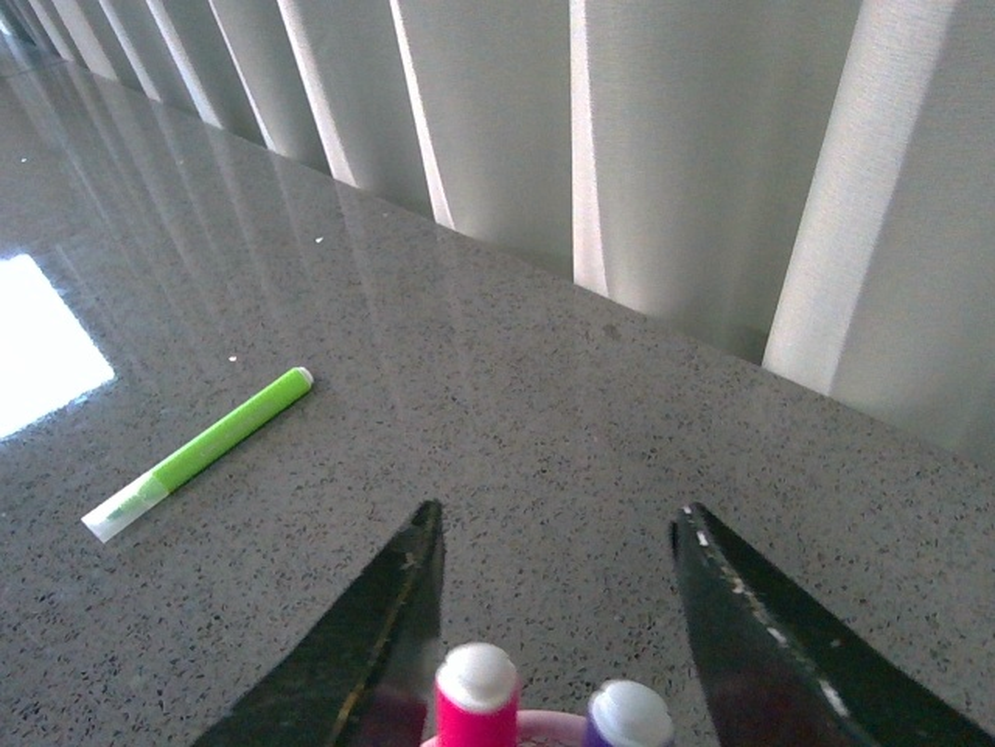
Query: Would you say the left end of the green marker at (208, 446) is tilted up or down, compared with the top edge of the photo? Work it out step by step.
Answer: Ends: left (92, 532); right (308, 372)
Result: Down
